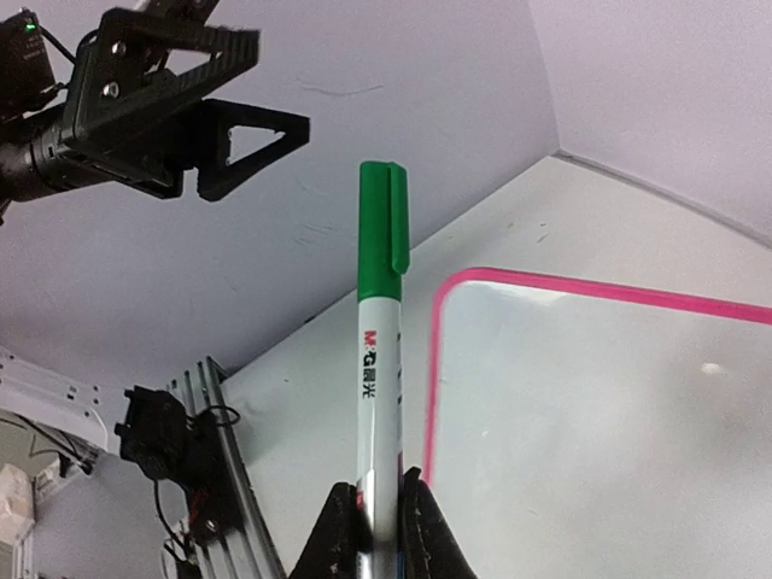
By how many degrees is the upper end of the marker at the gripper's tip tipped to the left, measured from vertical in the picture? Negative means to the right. -1
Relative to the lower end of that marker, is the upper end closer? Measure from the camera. no
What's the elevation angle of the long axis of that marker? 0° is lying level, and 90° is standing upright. 24°
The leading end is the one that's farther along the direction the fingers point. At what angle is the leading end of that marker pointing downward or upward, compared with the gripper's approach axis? up by 42°
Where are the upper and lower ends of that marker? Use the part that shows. (383,162) and (378,578)
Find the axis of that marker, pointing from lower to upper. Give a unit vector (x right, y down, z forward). x=0.01, y=-0.93, z=0.36
